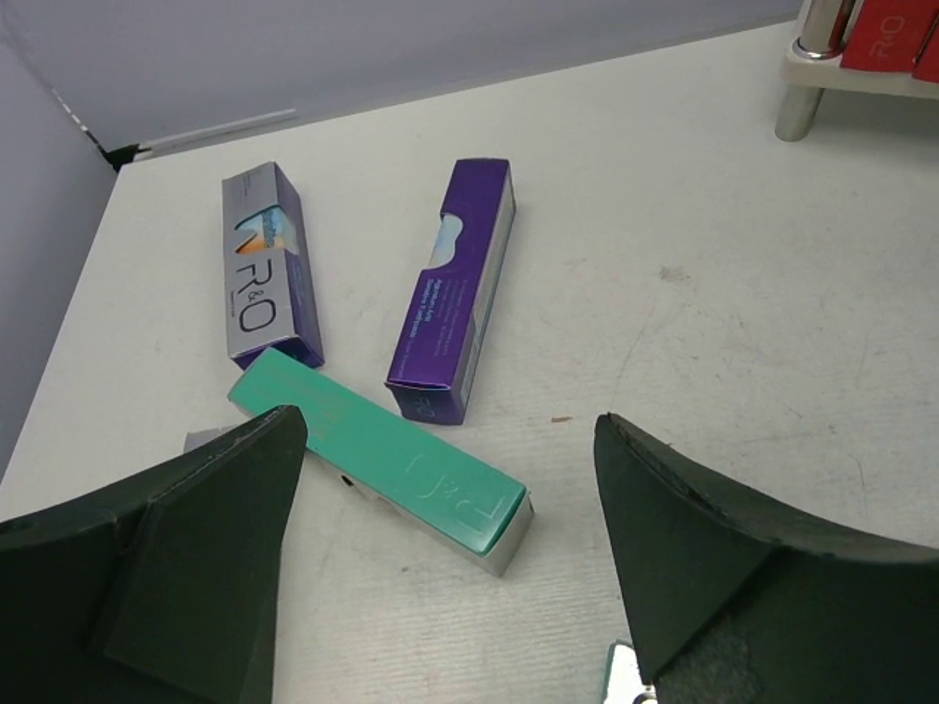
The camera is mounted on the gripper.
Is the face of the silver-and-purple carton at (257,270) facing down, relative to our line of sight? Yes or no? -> No.
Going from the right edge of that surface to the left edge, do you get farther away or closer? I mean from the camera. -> Farther away.
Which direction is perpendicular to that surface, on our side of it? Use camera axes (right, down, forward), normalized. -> (-0.21, -0.53, -0.82)
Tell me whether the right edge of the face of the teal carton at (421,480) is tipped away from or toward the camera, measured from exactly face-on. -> Toward.
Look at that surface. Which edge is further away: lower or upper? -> Upper.
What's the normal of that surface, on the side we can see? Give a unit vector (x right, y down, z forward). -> (-0.19, -0.50, -0.85)
